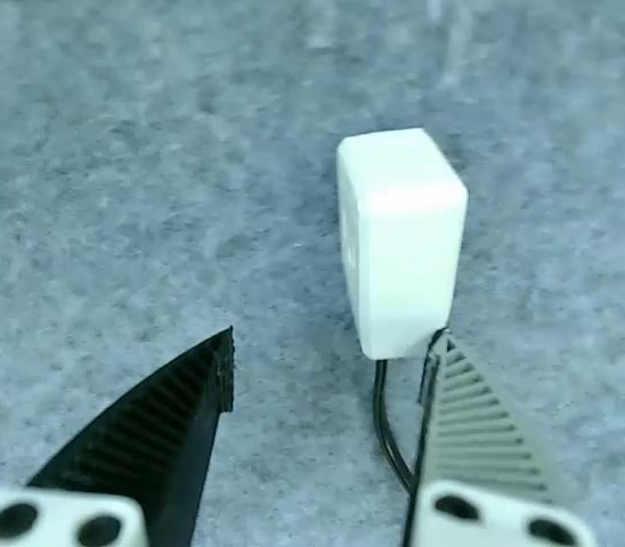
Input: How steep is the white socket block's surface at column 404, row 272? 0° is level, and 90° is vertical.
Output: 5 degrees
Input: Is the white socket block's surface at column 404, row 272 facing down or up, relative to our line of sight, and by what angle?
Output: down by 37 degrees
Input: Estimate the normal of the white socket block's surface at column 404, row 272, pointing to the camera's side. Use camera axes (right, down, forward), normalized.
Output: (0.07, 0.59, -0.80)
